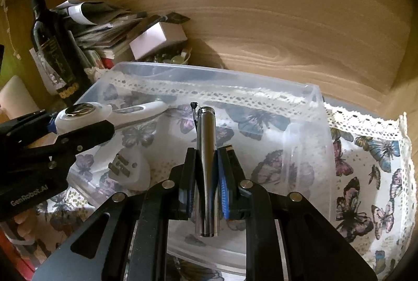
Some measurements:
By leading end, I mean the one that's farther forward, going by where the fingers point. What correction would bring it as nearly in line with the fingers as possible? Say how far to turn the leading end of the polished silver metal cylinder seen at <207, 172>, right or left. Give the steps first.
Ends: upper <205, 106>; lower <208, 236>
Axis, lower to upper (right, down, forward): x=-0.03, y=-0.87, z=0.49
Fingers: x=-0.03, y=-0.41, z=0.91
Result: Turn it right by 1 degree.
